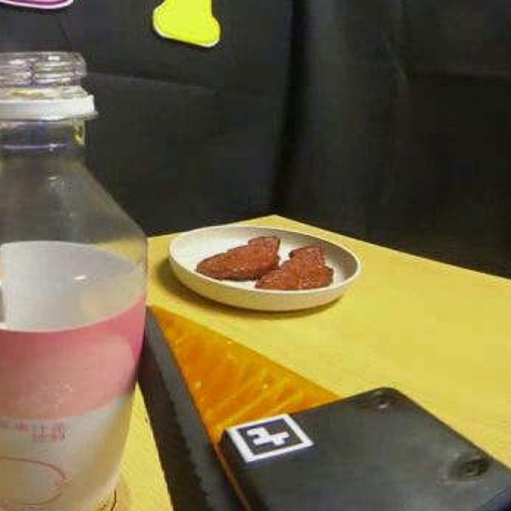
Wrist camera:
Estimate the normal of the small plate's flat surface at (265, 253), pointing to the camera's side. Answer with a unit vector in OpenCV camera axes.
(0.13, -0.91, -0.40)
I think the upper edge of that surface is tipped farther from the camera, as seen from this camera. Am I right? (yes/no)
Yes
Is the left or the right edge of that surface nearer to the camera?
Left
